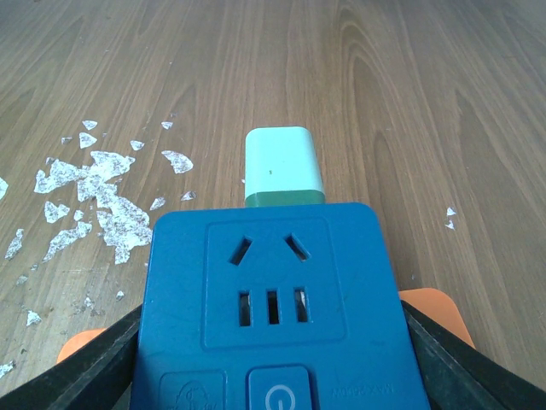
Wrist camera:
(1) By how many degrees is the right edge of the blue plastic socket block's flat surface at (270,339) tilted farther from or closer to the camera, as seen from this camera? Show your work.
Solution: Normal (right, down, forward): x=0.02, y=-0.56, z=-0.83
Result: farther from the camera by 1°
